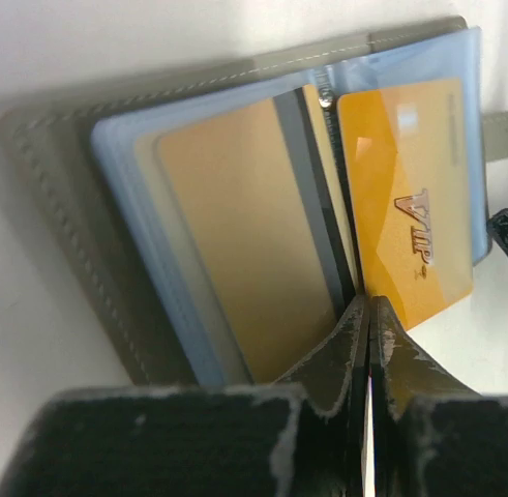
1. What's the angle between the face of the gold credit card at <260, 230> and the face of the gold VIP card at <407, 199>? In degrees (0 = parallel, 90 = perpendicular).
7 deg
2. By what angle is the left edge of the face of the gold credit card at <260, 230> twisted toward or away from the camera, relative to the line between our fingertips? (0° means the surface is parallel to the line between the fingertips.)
Toward by 47 deg
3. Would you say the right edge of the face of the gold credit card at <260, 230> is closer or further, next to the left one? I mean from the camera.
Further
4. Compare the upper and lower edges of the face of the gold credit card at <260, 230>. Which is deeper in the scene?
Lower
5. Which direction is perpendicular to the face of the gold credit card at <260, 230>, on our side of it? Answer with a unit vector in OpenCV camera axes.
[0.53, 0.15, -0.84]
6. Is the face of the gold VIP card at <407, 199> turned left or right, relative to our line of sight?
Right
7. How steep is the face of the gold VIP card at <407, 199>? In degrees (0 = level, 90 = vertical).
6 deg
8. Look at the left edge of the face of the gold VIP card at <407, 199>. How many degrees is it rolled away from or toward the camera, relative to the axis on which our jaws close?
Toward by 40 deg
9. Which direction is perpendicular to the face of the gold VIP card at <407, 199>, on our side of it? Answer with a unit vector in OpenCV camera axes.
[0.42, 0.15, -0.89]
